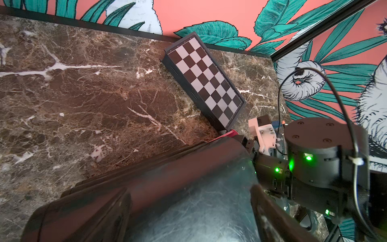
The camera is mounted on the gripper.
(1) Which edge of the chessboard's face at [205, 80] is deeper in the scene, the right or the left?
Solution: the right edge
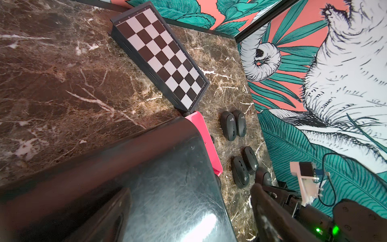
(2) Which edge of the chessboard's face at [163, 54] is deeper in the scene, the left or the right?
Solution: the right edge
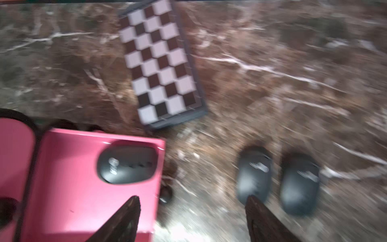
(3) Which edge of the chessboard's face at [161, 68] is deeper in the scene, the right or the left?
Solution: the left edge
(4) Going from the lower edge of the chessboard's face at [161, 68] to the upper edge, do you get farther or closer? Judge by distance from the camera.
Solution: farther
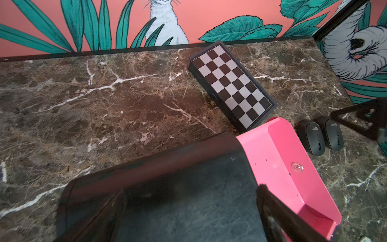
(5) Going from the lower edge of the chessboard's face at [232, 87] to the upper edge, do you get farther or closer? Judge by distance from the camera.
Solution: farther
